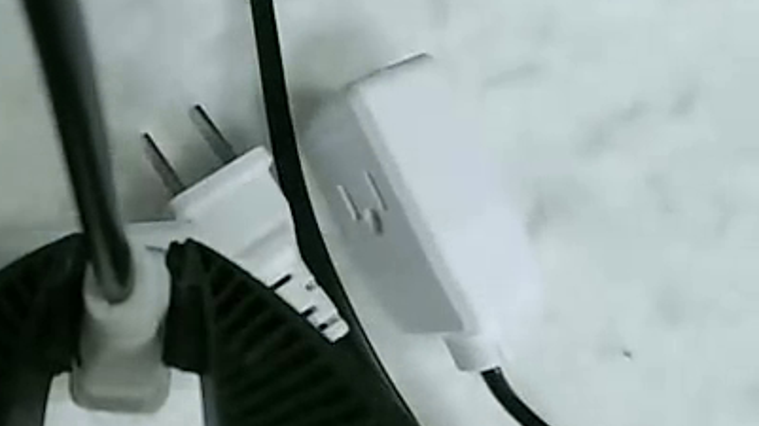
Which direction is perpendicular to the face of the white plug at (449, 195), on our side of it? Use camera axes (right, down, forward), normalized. [0.43, -0.15, -0.89]
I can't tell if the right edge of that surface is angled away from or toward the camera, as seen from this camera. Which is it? Away
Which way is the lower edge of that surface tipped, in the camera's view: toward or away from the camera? Toward
